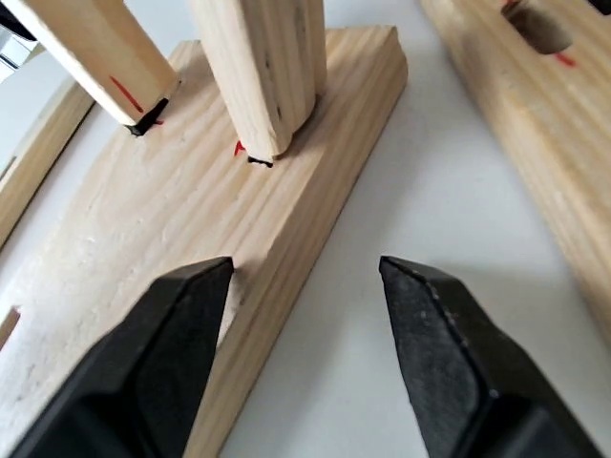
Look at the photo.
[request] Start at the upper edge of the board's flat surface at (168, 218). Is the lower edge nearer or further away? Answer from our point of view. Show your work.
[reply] Normal (right, down, forward): [-0.31, -0.44, -0.84]
Result: nearer
